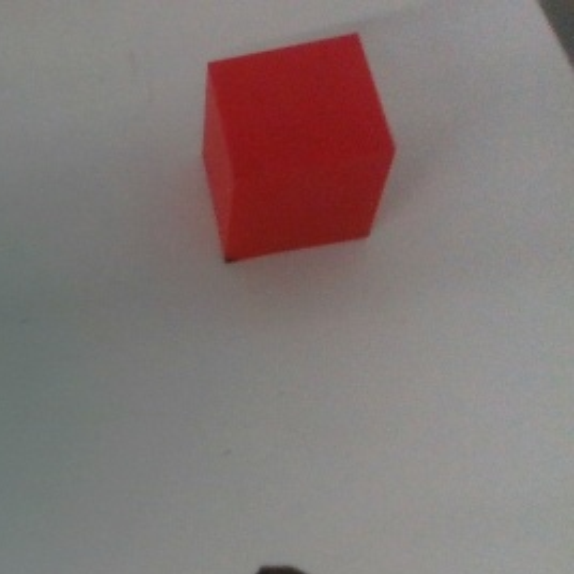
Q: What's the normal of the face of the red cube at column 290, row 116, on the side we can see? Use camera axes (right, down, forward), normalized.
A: [0.10, -0.46, -0.88]
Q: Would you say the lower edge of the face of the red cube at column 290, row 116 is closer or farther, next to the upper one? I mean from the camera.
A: closer
